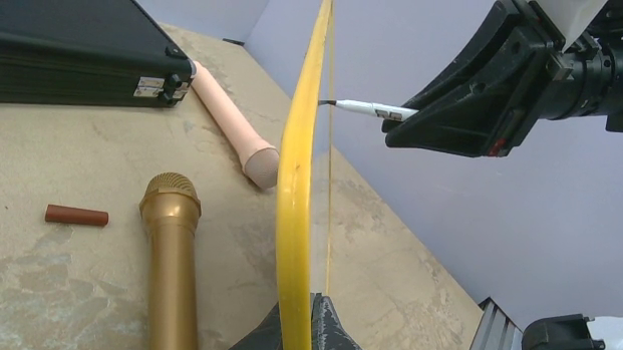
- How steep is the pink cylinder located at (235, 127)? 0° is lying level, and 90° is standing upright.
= 3 degrees.
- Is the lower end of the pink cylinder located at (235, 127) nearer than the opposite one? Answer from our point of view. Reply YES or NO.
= YES
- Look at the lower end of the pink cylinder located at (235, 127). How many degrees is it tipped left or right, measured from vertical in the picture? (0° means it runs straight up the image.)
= 35 degrees right.
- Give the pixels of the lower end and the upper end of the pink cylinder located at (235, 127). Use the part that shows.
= (275, 184) and (190, 63)
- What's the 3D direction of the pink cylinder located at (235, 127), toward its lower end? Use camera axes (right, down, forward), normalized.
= x=0.52, y=0.66, z=-0.54
